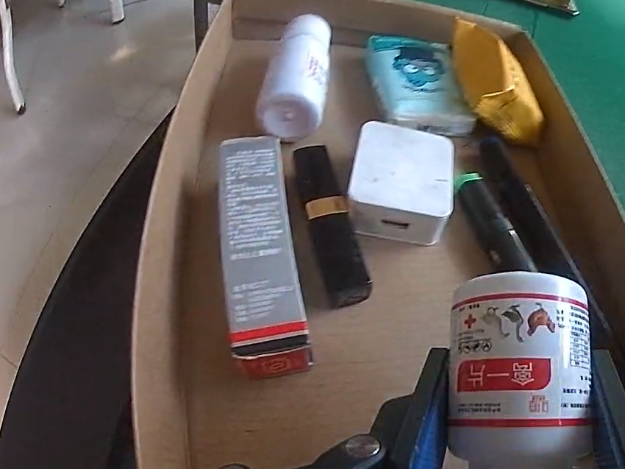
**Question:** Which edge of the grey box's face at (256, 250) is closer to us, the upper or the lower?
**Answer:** Lower

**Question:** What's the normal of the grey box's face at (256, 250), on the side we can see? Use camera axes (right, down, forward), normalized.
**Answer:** (0.02, -0.53, -0.85)

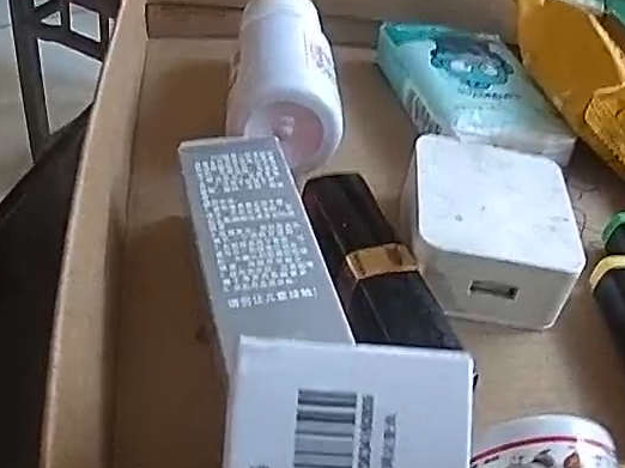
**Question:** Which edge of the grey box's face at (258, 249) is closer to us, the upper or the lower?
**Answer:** Lower

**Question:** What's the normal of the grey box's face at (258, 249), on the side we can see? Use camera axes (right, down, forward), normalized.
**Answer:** (0.10, -0.72, -0.69)

